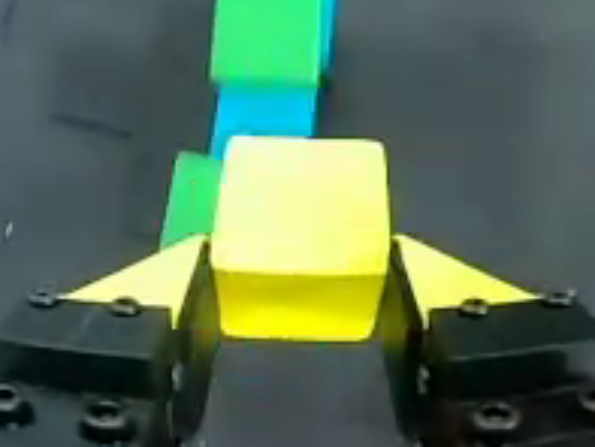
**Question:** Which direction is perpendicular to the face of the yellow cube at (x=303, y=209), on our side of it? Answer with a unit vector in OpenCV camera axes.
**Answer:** [0.01, -0.55, -0.83]

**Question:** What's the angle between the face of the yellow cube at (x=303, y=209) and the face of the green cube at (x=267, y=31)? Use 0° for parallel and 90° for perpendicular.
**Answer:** 36°

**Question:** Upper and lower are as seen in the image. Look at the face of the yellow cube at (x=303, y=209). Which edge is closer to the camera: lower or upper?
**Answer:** The lower edge

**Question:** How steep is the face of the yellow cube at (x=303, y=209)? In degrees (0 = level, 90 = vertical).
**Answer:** 36°

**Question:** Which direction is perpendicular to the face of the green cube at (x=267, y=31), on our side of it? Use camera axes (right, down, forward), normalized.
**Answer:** [-0.02, 0.04, -1.00]

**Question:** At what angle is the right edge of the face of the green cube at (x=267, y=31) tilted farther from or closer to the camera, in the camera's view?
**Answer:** 4° closer to the camera

